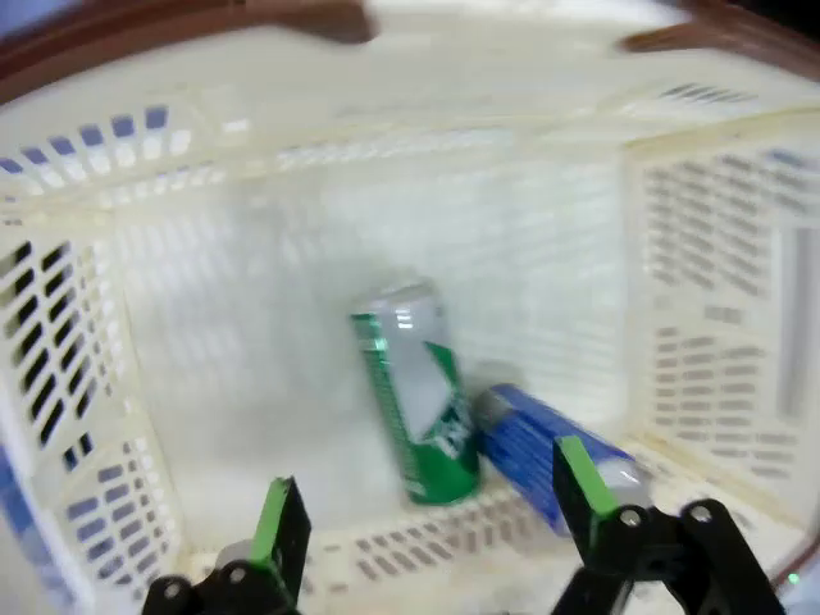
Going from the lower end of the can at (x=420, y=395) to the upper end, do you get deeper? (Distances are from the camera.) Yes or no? no
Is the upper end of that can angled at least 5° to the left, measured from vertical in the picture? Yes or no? yes
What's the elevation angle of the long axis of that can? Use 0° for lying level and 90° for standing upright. 4°
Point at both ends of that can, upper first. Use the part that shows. (x=395, y=287) and (x=446, y=502)
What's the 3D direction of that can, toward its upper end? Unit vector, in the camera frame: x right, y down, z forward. x=-0.22, y=-0.96, z=-0.14
